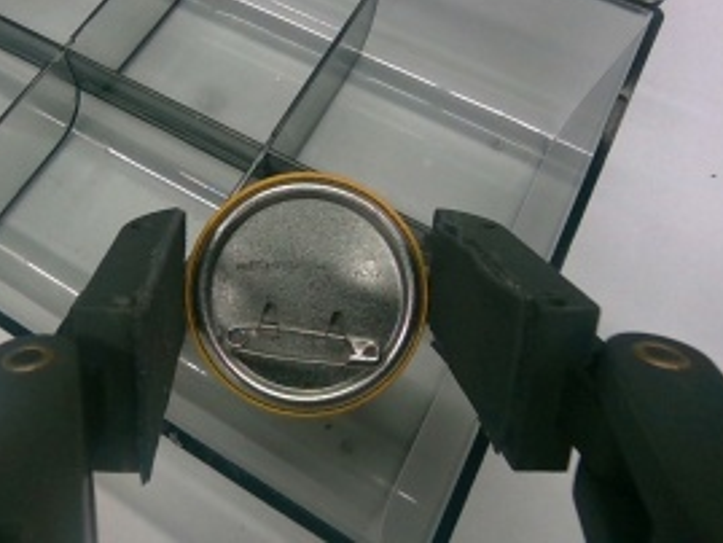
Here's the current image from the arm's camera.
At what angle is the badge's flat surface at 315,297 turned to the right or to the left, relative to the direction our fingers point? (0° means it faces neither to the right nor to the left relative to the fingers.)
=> 7° to the left
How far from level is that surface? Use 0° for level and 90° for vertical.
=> 17°
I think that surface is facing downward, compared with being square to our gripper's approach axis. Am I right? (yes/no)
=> no
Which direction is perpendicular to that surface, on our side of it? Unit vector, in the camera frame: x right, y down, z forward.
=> x=0.08, y=-0.02, z=-1.00
